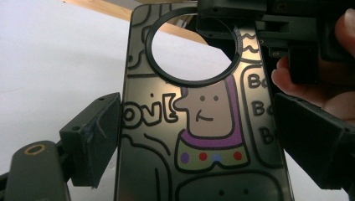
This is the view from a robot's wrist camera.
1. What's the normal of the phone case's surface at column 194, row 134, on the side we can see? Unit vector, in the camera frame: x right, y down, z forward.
x=-0.06, y=-0.33, z=-0.94
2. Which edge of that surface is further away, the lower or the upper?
the upper edge
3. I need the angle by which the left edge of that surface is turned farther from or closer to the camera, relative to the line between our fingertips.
4 deg farther from the camera
